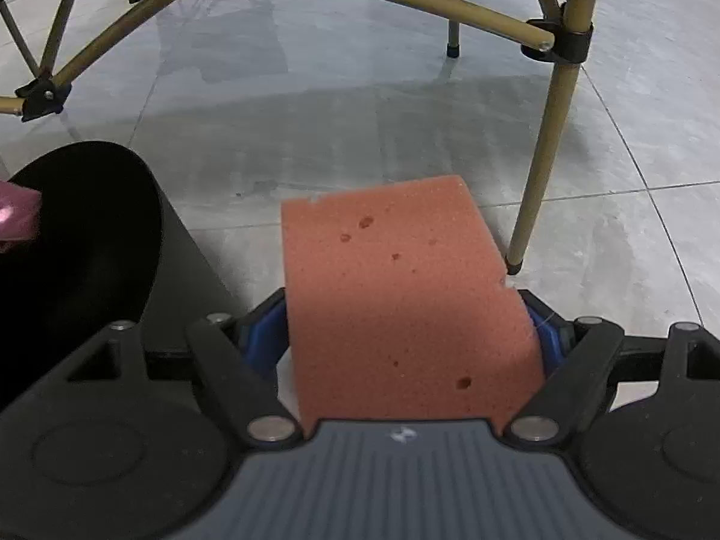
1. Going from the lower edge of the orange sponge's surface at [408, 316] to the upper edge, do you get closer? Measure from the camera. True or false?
False
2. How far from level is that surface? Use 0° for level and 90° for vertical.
10 degrees
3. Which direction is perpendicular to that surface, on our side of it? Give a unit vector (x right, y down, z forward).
(-0.08, -0.60, -0.79)
